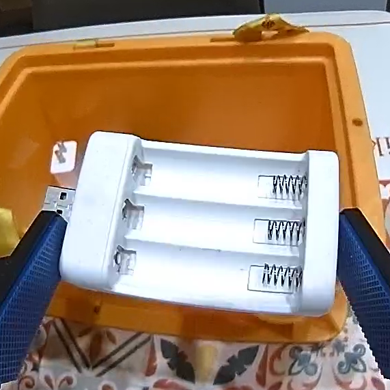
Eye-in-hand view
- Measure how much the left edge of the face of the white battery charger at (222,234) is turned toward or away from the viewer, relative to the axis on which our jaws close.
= 4 degrees away
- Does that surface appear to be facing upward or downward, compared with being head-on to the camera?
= Up
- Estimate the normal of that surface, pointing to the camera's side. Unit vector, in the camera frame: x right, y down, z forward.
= (-0.08, -0.26, -0.96)
